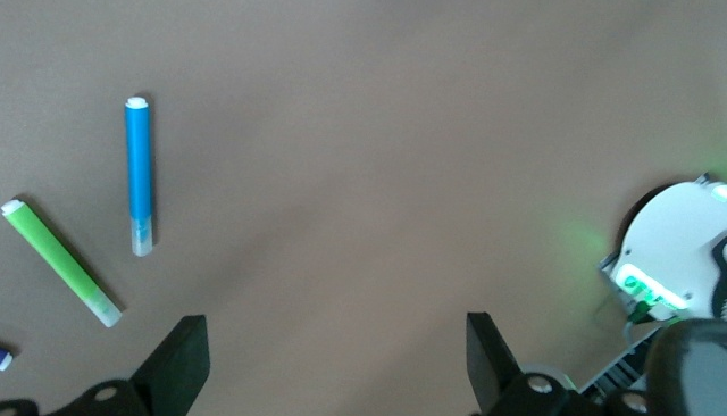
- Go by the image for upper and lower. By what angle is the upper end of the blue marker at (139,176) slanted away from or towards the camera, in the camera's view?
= towards by 25 degrees
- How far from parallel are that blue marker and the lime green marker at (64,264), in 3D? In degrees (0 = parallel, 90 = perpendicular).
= 28 degrees
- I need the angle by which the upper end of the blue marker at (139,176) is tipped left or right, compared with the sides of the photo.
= left by 2 degrees
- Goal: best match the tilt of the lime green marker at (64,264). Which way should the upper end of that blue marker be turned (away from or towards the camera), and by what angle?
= turn it away from the camera by 7 degrees
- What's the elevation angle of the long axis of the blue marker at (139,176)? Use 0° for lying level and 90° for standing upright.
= 2 degrees
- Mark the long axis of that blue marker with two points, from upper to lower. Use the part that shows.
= (137,97) and (142,256)
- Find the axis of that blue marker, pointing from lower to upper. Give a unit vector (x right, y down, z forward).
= [0.15, -0.88, -0.45]
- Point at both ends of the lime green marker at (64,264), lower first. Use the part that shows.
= (116,322) and (8,202)
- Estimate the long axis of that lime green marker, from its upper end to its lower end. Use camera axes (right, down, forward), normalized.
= [0.31, 0.77, 0.56]
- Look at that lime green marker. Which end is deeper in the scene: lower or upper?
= lower
